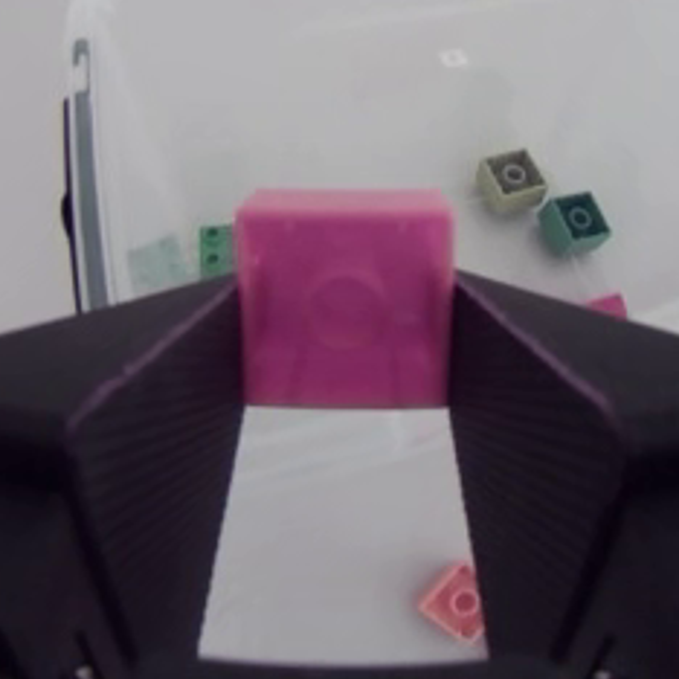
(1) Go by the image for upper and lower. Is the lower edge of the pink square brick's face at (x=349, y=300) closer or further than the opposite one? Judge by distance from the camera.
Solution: Further.
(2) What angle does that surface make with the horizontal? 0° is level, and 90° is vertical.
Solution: 38°.
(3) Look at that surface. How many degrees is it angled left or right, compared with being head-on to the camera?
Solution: 2° left.
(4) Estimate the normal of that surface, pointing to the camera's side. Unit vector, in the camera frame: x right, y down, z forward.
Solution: (-0.04, 0.33, -0.94)
